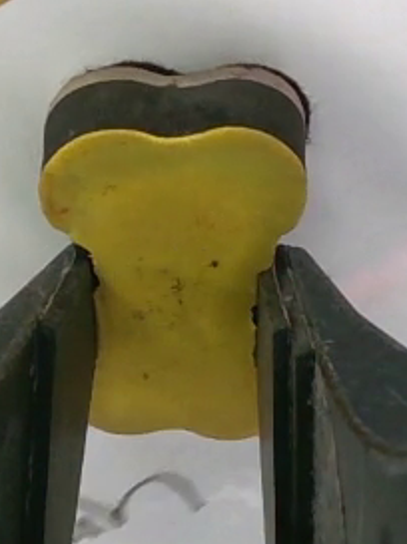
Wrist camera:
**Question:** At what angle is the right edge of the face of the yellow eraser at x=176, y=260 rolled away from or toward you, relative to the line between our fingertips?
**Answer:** 1 deg toward

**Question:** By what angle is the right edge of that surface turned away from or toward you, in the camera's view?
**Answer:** 3 deg toward

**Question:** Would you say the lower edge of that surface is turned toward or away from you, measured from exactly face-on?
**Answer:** away

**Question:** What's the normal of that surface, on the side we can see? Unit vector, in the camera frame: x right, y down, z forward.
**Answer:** (-0.01, 0.63, -0.78)

